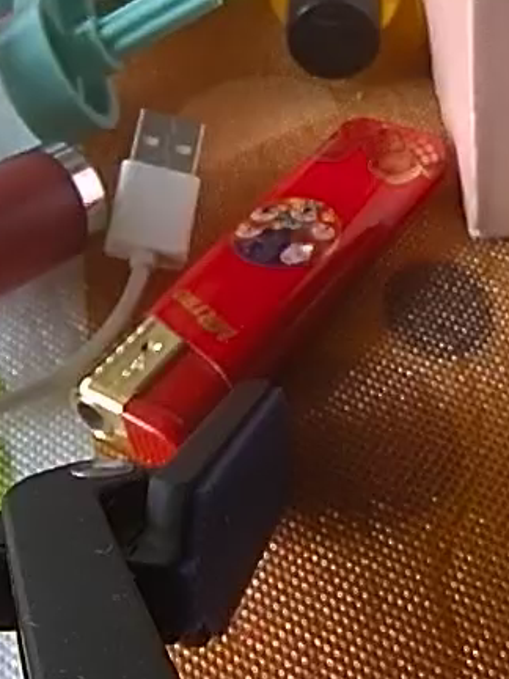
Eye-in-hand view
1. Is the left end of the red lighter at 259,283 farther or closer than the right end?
Closer.
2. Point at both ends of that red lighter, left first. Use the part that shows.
95,444 and 424,123
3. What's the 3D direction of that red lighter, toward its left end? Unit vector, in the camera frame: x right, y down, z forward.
x=-0.59, y=0.60, z=-0.53
